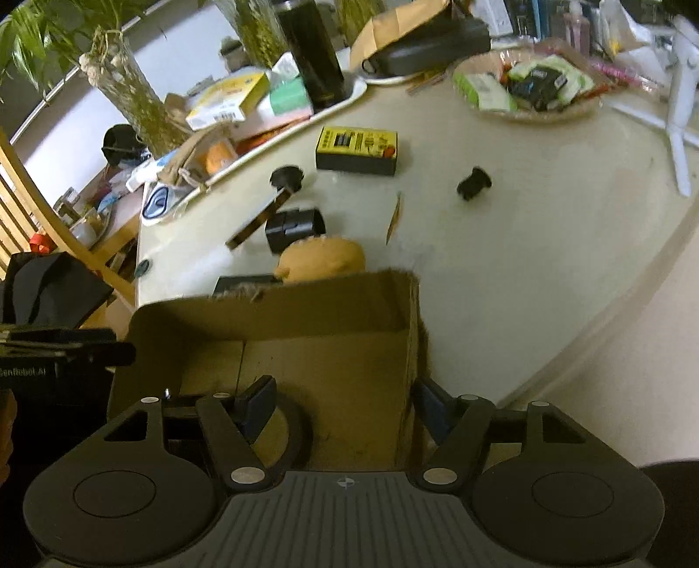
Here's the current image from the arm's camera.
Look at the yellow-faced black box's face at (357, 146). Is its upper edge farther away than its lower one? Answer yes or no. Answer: yes
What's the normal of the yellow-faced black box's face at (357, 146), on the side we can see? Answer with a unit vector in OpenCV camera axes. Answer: [0.01, -0.50, -0.87]
